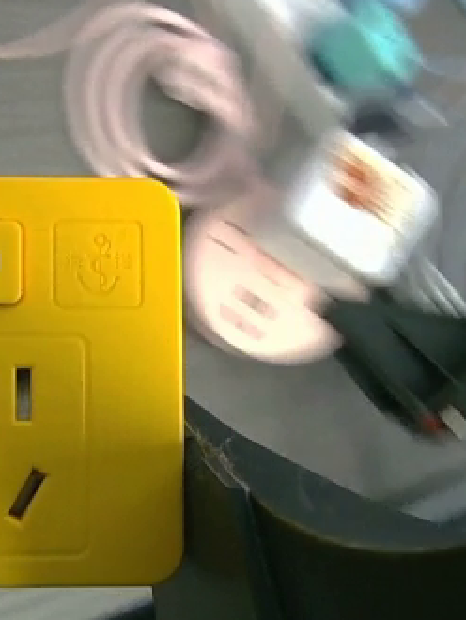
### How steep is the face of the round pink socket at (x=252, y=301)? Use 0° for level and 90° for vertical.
24°

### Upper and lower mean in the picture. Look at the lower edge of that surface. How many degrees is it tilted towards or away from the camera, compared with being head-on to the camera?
towards by 2°

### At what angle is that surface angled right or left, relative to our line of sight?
right by 24°

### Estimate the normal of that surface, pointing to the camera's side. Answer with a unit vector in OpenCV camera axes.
[0.38, -0.03, -0.92]

